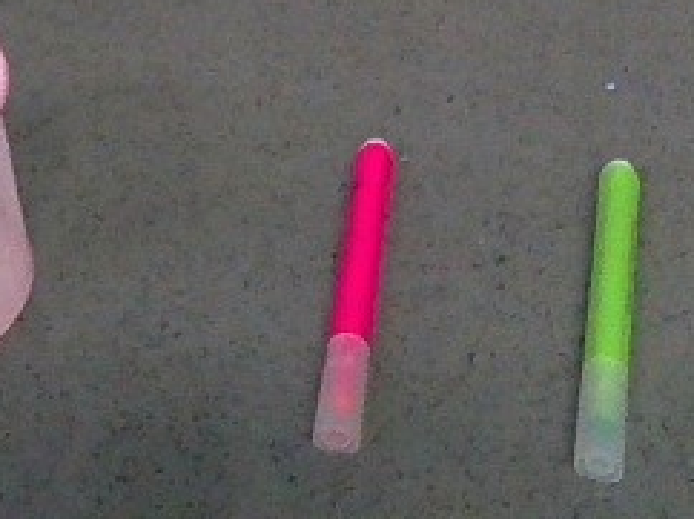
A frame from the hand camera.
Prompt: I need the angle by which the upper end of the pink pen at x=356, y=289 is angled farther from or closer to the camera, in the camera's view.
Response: Farther by 34 deg

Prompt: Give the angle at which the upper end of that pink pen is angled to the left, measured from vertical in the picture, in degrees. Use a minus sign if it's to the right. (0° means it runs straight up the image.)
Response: -8

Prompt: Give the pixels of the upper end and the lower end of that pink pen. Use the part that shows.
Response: x=377, y=138 and x=333, y=452

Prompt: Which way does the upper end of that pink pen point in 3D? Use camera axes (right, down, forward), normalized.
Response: (0.13, -0.81, 0.57)

